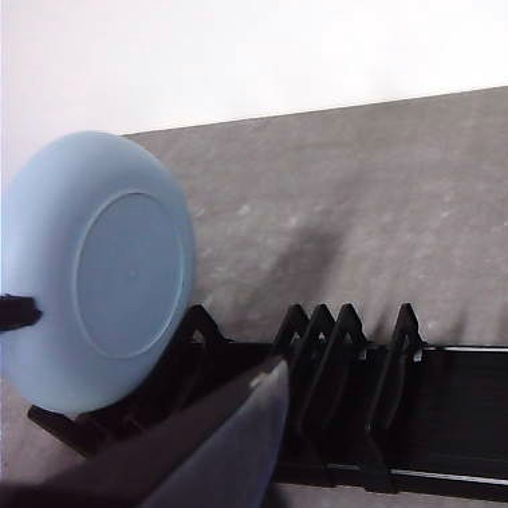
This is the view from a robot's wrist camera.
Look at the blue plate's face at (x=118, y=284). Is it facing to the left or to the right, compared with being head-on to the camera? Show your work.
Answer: Normal (right, down, forward): (0.89, 0.13, -0.43)
Result: to the right
